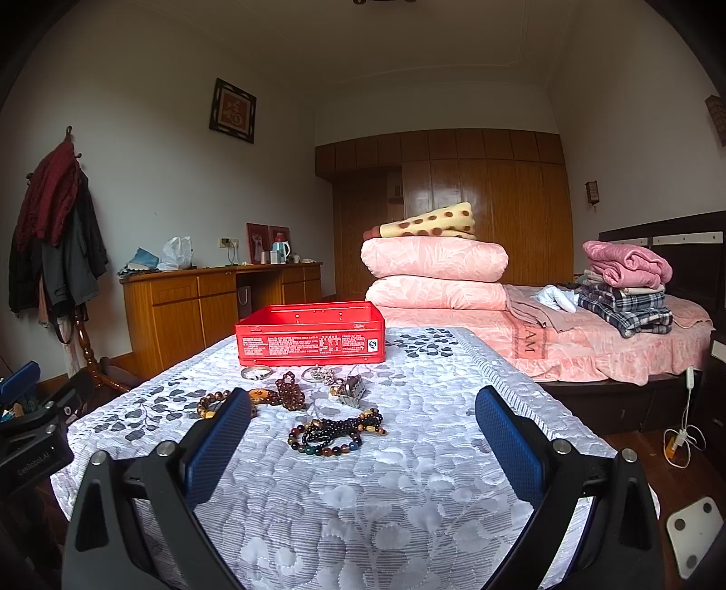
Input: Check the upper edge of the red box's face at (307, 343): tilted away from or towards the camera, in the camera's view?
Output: towards the camera
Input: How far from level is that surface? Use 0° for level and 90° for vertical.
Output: 90°
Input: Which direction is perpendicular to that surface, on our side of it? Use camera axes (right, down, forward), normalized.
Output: [0.08, 0.10, -0.99]
